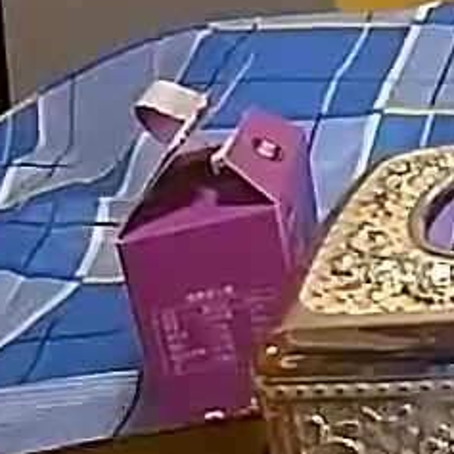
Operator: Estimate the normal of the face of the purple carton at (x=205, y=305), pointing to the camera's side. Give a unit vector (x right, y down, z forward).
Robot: (-0.12, 0.31, -0.94)
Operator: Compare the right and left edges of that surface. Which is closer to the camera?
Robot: The right edge.
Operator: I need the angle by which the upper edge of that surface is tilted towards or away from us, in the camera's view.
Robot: 22° towards us.
